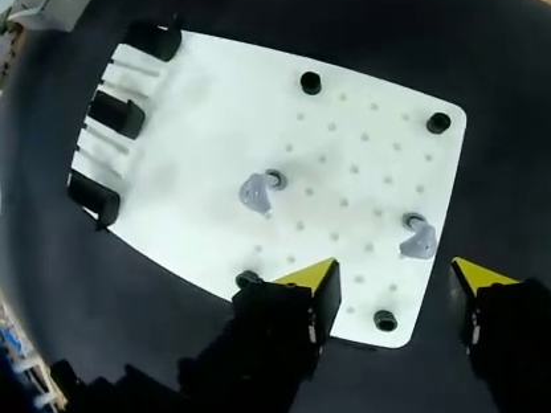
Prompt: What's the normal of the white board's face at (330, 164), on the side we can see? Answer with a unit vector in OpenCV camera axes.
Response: x=-0.23, y=-0.02, z=-0.97

